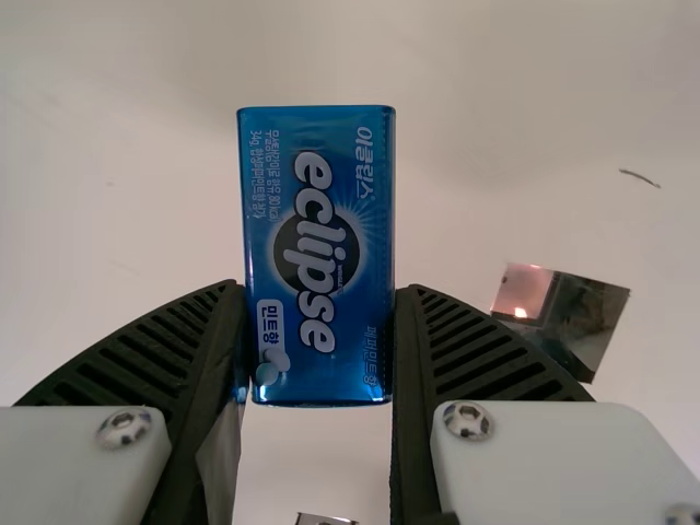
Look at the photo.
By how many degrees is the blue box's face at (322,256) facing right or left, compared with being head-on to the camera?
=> 4° left
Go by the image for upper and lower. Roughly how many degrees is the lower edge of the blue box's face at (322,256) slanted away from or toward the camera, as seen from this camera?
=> 9° away from the camera
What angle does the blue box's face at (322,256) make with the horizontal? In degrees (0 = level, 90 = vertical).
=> 6°
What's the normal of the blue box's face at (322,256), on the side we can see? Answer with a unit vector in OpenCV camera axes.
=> [0.00, 0.17, -0.98]
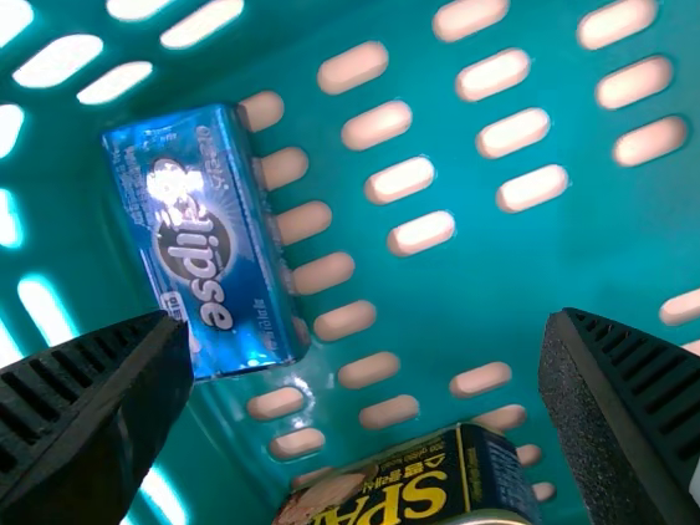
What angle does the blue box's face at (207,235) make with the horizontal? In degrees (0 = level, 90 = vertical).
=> 2°
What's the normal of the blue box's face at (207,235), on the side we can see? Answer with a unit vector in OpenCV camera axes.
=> [-0.17, 0.22, -0.96]
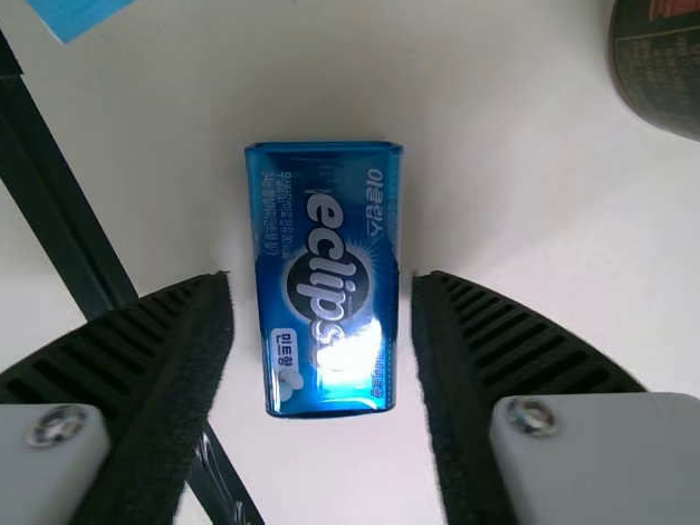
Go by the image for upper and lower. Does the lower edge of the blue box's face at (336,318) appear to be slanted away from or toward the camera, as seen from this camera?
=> away from the camera
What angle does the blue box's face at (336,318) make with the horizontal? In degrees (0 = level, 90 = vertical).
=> 2°
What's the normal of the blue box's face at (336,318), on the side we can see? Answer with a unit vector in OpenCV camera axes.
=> [0.06, 0.31, -0.95]
